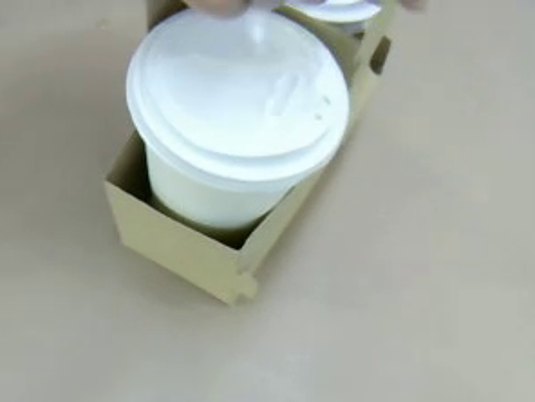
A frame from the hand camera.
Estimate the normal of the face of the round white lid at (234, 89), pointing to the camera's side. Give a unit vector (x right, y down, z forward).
[0.16, -0.33, -0.93]

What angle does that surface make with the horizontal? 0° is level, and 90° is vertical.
5 degrees.

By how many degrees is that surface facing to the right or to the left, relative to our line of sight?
7 degrees right.

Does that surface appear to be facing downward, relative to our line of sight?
No.

